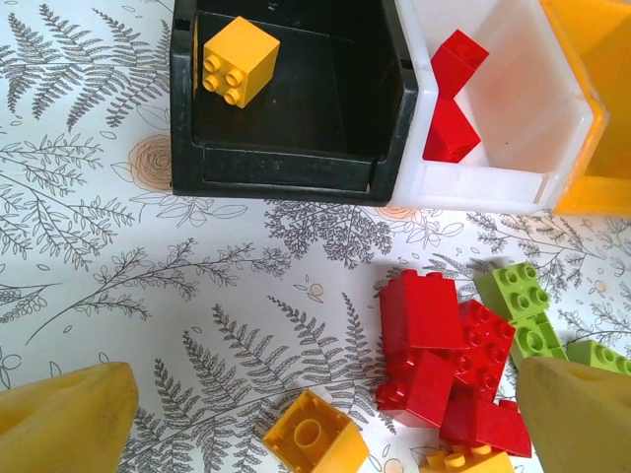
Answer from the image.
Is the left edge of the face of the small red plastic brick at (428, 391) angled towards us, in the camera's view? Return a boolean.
true

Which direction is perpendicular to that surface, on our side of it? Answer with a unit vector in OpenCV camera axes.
x=0.25, y=-0.42, z=-0.87

